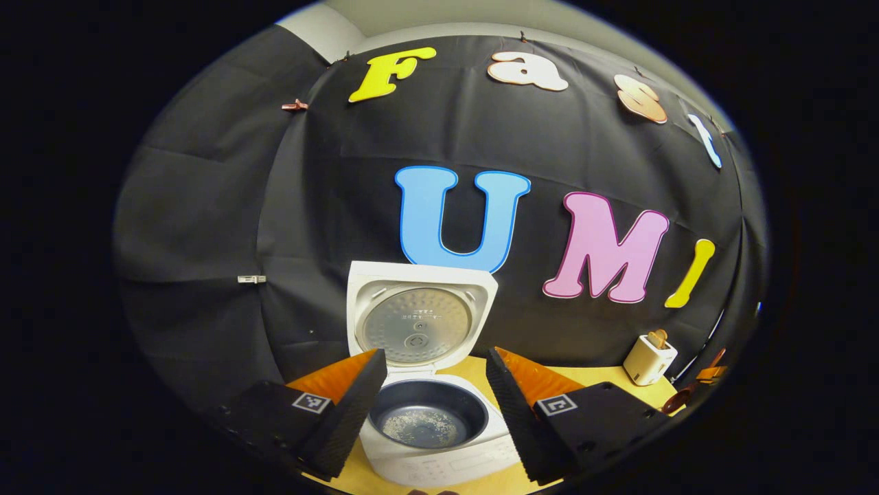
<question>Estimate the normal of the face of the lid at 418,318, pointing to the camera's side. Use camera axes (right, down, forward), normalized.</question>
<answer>(0.31, 0.32, -0.89)</answer>
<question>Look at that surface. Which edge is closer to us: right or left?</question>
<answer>Left.</answer>
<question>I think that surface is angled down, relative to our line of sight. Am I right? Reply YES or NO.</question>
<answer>YES</answer>
